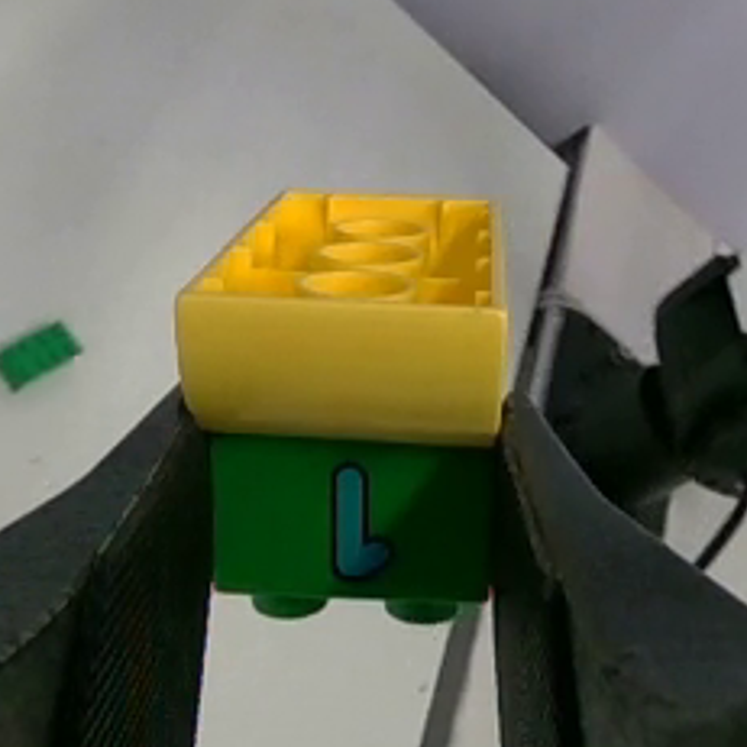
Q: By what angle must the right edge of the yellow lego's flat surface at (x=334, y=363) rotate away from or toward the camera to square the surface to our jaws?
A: turn it 2° away from the camera
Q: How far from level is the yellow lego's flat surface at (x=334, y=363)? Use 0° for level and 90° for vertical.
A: 73°
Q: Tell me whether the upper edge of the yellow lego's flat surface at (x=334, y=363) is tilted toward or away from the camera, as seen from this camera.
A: toward the camera
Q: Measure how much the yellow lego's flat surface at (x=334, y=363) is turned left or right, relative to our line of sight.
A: 6° left
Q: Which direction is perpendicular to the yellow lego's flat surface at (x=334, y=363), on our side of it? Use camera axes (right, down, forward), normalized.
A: (-0.06, 0.49, -0.87)
